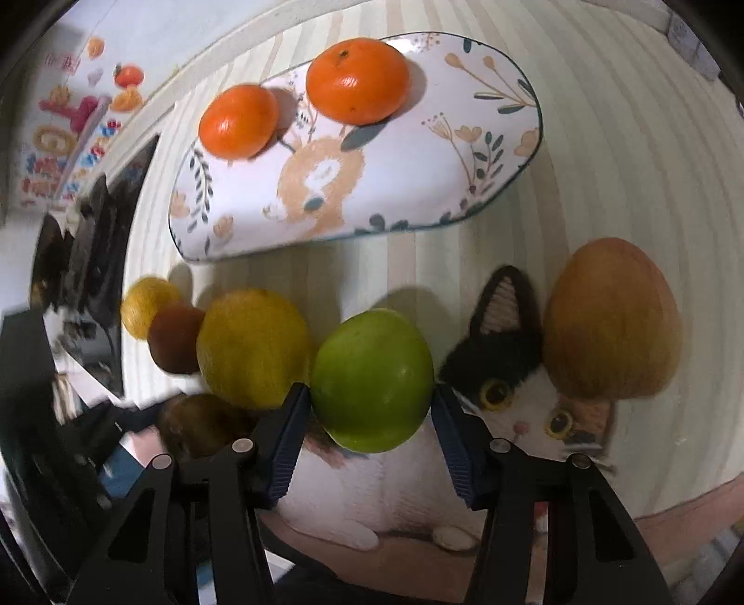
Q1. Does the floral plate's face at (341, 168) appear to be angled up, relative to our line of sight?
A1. yes

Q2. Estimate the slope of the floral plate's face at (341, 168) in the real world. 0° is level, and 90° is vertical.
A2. 1°

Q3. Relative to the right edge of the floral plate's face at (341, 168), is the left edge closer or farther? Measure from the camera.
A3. farther

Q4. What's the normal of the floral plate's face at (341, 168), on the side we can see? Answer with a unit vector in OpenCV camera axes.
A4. [-0.35, -0.10, -0.93]

